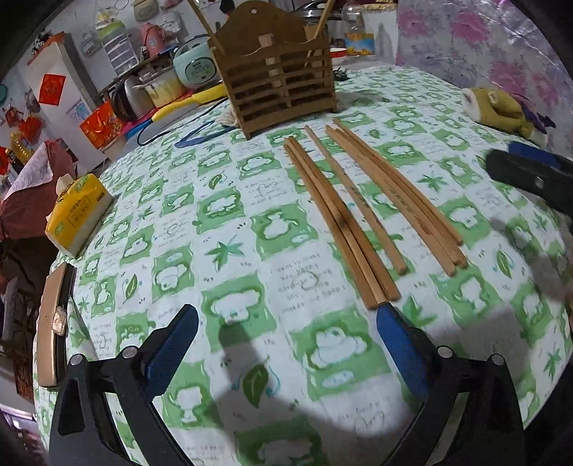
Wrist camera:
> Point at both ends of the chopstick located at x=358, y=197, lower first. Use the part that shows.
x=403, y=274 and x=304, y=126
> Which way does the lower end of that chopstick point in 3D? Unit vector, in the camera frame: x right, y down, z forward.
x=0.22, y=0.74, z=-0.64
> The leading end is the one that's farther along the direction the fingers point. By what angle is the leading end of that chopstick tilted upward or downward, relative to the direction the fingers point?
upward by 36 degrees
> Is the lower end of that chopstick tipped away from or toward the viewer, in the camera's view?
toward the viewer
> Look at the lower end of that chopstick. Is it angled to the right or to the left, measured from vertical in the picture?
to the right
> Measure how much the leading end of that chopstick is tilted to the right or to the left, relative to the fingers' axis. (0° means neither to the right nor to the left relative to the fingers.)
to the left by 16 degrees
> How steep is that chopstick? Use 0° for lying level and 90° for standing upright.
0 degrees
